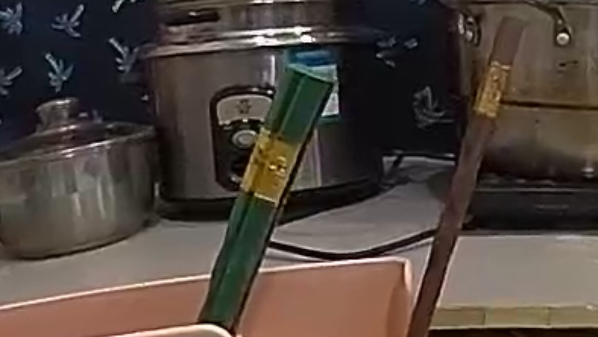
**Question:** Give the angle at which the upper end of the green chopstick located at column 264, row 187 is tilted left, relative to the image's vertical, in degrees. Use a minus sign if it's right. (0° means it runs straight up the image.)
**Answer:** -21

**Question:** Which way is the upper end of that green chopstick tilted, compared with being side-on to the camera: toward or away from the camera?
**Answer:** Toward.

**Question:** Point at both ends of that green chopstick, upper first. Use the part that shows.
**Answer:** column 318, row 51 and column 215, row 326

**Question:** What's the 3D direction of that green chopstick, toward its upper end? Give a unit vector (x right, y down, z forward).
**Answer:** x=0.33, y=-0.92, z=-0.23

